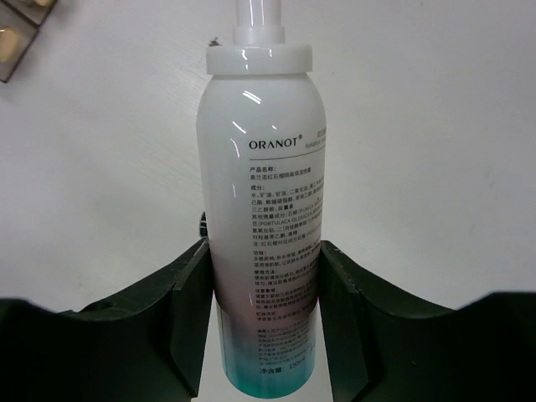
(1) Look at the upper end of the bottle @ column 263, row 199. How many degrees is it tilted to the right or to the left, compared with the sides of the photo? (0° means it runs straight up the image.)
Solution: 0°
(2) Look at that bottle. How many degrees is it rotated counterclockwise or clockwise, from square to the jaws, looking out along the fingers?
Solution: clockwise by 1°
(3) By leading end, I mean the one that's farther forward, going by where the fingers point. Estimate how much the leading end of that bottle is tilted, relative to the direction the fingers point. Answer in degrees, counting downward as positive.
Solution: -60
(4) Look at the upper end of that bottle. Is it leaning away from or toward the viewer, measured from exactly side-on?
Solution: toward the viewer
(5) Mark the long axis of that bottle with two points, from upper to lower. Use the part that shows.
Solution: column 264, row 0 and column 262, row 398
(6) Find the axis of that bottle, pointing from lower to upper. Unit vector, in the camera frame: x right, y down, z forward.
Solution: (0.01, -0.94, -0.34)
